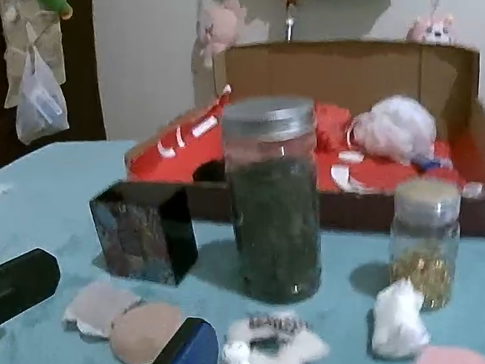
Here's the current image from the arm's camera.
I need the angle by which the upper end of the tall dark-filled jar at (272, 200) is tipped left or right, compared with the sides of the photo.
5° left.

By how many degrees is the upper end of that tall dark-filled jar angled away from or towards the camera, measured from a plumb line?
0°.

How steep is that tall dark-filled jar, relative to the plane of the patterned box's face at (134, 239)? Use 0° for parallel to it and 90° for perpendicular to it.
1°.

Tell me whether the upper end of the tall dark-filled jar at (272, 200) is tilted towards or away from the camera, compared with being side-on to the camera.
Towards.

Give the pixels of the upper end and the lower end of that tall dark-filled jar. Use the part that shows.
(266, 96) and (282, 304)

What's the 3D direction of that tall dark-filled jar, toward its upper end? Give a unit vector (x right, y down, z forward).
[-0.10, -0.92, -0.37]

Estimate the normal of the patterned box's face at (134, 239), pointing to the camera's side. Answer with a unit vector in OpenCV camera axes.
[-0.36, 0.37, -0.86]

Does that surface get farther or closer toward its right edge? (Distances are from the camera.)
Closer.

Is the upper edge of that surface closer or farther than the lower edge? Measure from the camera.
Closer.

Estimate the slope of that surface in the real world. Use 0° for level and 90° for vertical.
89°.

